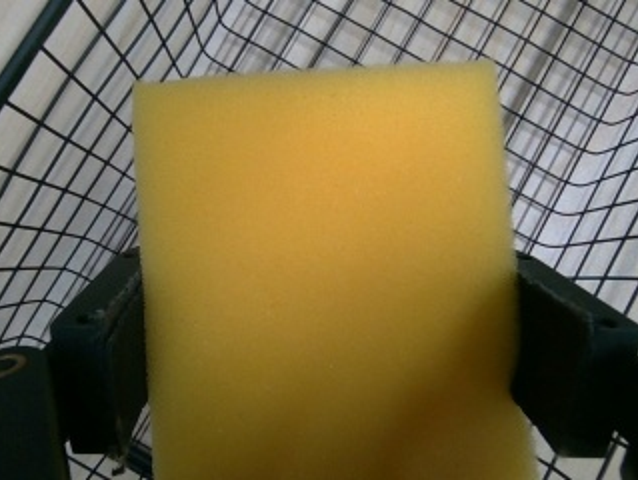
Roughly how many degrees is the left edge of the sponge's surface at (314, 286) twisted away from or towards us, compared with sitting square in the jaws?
towards by 2 degrees

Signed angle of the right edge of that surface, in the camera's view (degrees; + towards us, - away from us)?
-6

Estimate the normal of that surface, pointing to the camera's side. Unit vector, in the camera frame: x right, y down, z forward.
[0.11, 0.00, -0.99]

